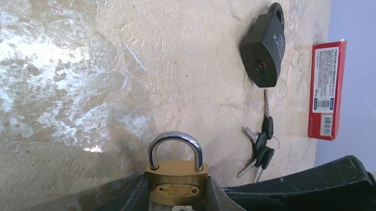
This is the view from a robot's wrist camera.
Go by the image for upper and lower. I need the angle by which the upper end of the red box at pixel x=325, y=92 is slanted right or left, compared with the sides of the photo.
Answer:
3 degrees right.
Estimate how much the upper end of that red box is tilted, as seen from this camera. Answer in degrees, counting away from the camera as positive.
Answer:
-15
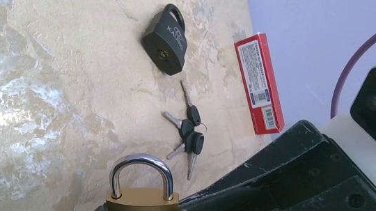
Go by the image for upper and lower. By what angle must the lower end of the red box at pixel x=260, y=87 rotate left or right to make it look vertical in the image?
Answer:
Turn it 12 degrees left.
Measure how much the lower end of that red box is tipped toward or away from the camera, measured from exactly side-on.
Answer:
7 degrees away.
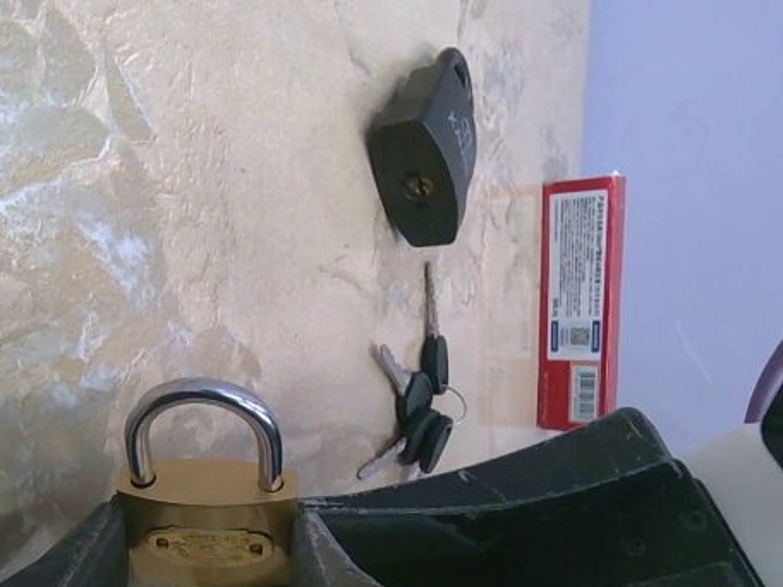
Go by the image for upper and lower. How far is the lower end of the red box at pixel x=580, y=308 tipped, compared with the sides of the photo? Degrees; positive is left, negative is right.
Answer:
2
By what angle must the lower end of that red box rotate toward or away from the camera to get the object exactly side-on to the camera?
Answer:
Turn it 10 degrees toward the camera.
